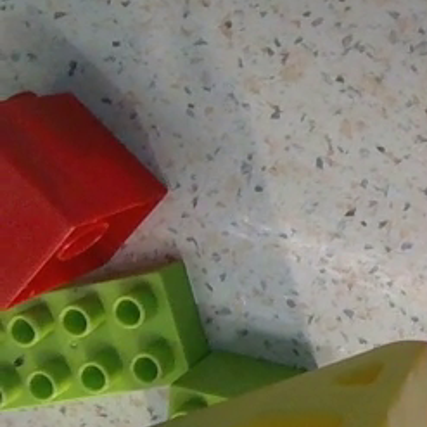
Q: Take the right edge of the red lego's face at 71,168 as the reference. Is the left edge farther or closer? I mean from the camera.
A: closer
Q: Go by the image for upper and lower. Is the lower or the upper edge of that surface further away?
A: upper
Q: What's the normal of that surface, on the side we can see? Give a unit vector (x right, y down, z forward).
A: x=0.51, y=-0.63, z=-0.59
